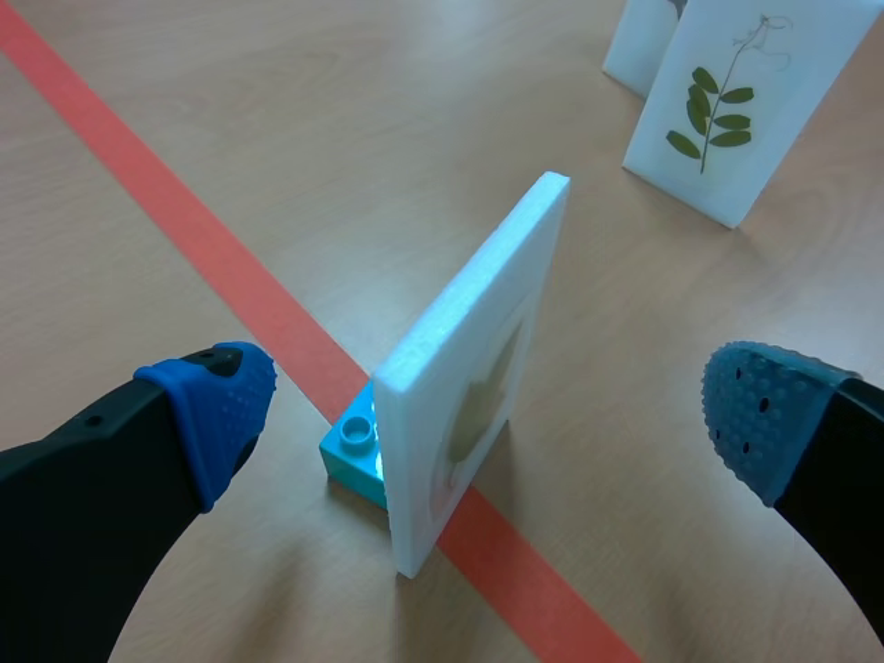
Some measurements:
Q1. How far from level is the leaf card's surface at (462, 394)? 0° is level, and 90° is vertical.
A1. 84°

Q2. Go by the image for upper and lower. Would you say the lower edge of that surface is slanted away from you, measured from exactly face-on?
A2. Yes

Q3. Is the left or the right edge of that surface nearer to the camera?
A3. Left

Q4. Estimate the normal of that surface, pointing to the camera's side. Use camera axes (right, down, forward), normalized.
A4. x=0.86, y=0.41, z=-0.31

